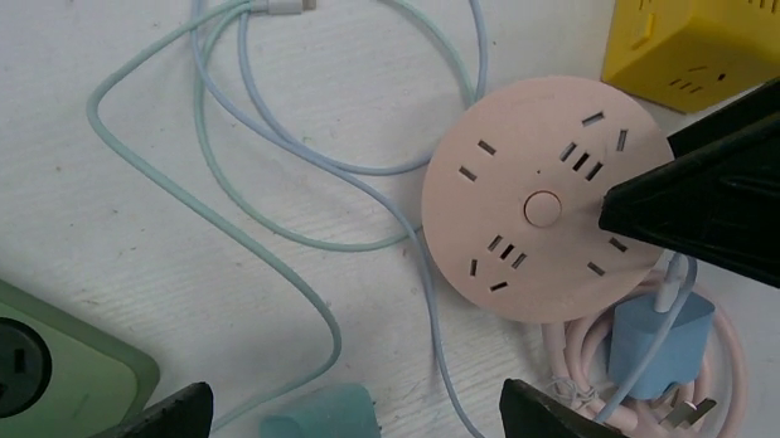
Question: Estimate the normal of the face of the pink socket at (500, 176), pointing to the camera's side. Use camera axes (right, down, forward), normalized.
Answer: x=-0.31, y=0.07, z=-0.95

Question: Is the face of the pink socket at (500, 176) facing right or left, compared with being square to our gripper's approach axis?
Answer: Left

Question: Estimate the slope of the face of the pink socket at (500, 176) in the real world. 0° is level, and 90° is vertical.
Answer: 33 degrees

